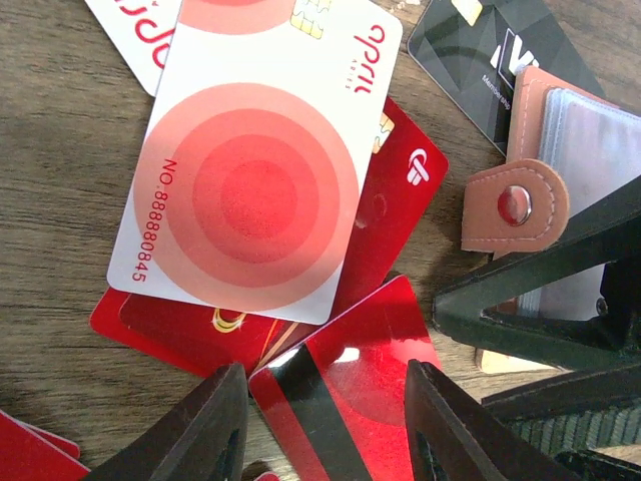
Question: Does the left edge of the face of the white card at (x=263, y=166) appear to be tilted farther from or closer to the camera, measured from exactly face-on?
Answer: closer

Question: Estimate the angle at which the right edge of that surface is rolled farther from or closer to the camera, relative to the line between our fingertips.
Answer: 26° farther

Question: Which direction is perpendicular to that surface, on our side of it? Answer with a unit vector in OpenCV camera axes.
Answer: x=0.43, y=0.07, z=-0.90

